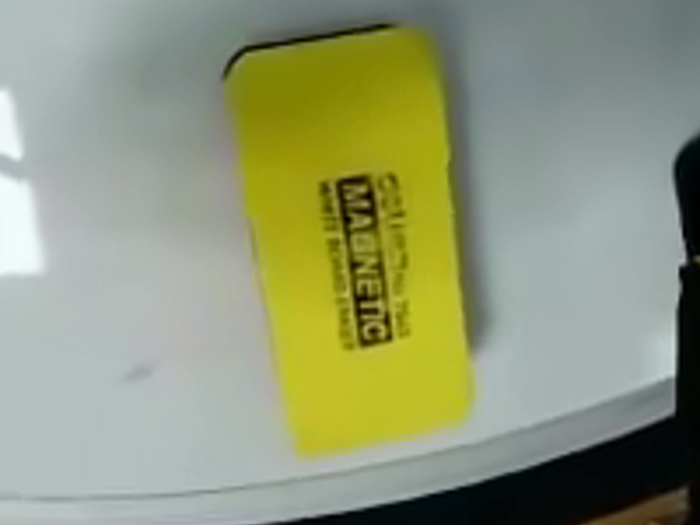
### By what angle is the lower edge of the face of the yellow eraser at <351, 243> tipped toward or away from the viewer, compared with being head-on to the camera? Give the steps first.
Normal (right, down, forward): (0.12, 0.35, -0.93)
Result: 19 deg away

